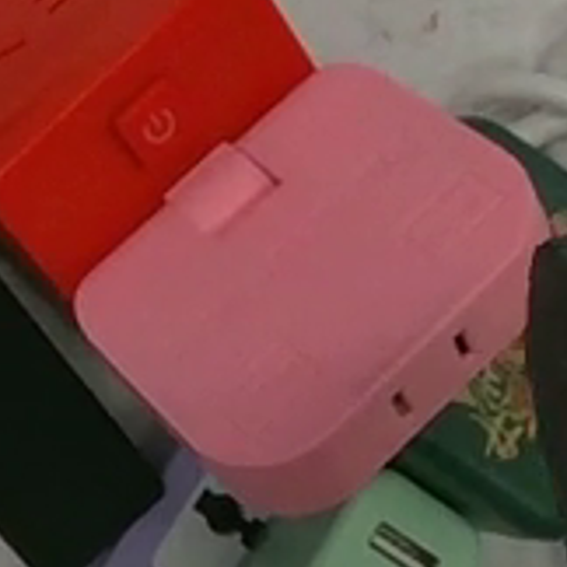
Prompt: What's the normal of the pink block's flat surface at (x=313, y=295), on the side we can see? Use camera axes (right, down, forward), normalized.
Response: [-0.27, -0.53, -0.80]

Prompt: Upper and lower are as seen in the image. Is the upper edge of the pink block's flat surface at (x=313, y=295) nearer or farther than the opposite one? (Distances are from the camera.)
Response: farther

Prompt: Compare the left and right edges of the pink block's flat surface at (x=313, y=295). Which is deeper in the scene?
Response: left

